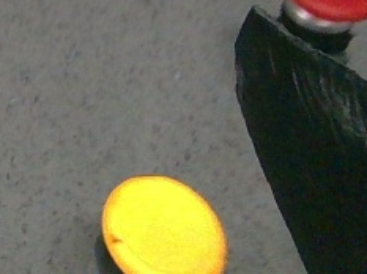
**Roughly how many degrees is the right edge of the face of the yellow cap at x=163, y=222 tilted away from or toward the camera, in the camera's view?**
Away from the camera by 13°

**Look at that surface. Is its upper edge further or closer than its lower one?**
Further

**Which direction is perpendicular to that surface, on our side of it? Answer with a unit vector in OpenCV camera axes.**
(0.22, -0.54, -0.81)

